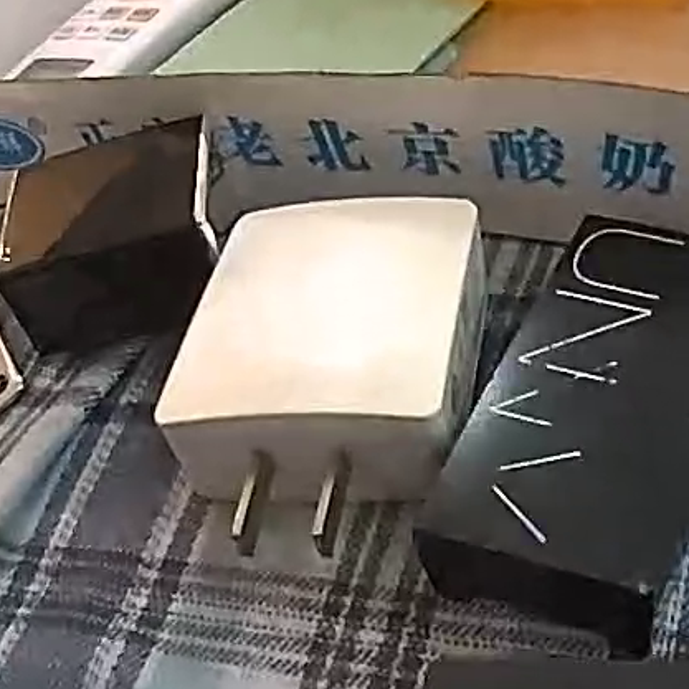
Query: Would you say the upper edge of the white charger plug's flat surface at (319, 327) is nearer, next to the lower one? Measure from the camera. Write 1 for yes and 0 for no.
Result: 0
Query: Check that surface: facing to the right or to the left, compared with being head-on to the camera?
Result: left
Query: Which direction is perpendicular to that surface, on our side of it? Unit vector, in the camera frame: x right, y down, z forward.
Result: [-0.23, -0.68, -0.70]
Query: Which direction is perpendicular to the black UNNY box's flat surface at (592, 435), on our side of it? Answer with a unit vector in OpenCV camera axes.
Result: [-0.23, -0.68, -0.70]
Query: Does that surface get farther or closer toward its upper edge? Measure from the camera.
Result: farther
